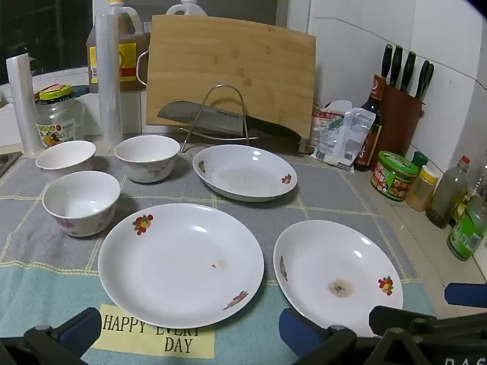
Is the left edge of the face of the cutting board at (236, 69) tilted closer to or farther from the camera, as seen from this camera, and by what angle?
10° closer.
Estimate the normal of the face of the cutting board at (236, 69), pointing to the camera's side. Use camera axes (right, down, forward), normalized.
(0.19, 0.24, -0.95)
